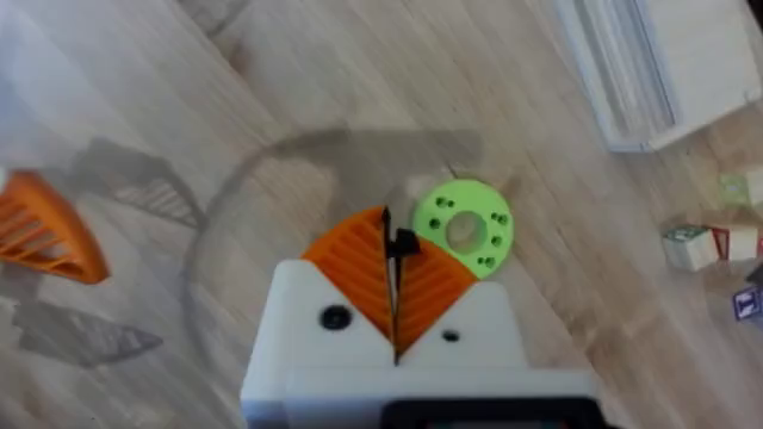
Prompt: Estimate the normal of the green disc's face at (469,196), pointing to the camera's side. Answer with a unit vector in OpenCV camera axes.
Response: [0.14, 0.13, -0.98]

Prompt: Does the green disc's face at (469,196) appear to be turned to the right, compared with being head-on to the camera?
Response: yes

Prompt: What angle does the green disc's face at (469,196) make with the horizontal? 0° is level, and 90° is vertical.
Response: 1°

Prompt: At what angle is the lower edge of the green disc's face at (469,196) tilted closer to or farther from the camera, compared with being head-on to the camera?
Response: farther by 5°

